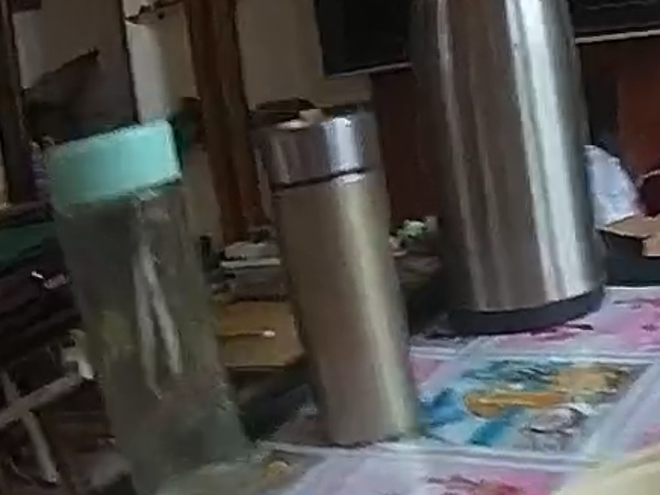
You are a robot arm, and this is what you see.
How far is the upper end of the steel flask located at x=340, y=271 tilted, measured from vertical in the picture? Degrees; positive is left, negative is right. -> 11
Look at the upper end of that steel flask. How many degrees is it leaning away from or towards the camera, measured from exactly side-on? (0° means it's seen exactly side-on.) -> Towards by 11°
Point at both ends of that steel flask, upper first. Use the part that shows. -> x=310, y=98 and x=379, y=444
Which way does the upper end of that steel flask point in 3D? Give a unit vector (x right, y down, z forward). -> (-0.20, -0.97, -0.15)
